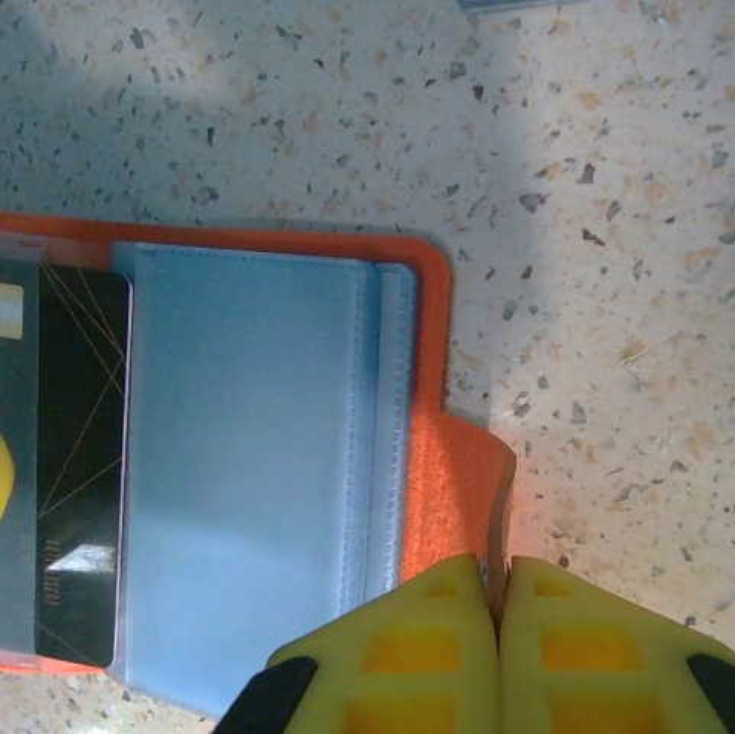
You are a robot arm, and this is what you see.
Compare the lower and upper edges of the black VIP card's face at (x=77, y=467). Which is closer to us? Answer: the upper edge
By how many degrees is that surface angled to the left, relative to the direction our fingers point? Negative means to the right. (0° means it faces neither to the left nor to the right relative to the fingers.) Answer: 7
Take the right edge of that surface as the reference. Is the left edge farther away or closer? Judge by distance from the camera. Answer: farther away
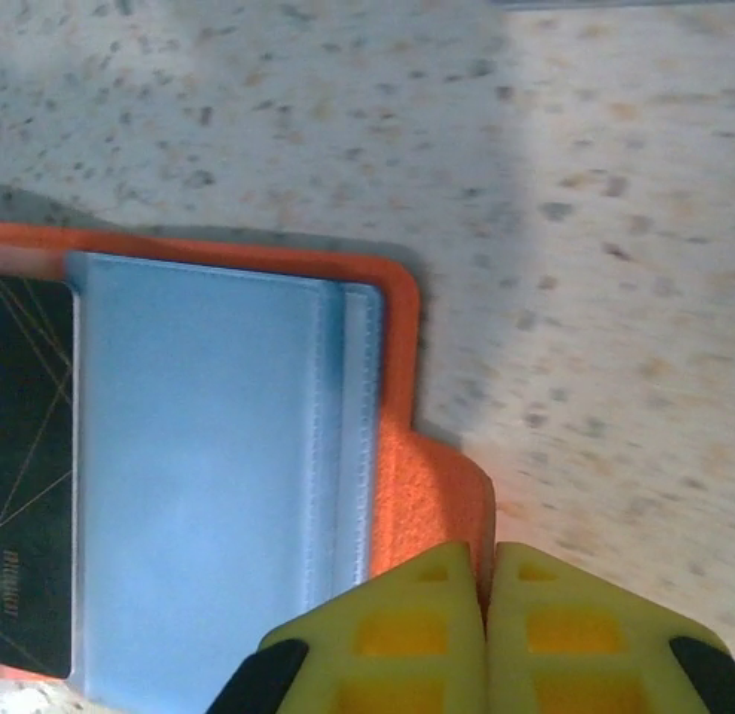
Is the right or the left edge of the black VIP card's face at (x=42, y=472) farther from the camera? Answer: the left edge
